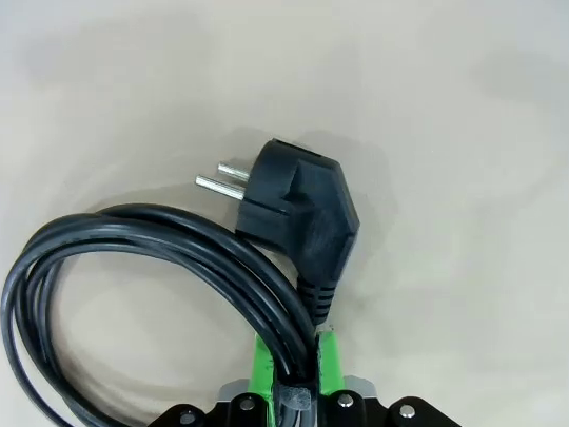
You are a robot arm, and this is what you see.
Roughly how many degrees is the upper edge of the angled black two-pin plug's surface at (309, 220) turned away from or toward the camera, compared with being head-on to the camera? toward by 17 degrees
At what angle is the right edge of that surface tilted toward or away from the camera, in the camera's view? 0 degrees
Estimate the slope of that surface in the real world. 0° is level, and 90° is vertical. 4 degrees
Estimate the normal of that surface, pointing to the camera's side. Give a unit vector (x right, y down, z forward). [-0.06, 0.27, -0.96]
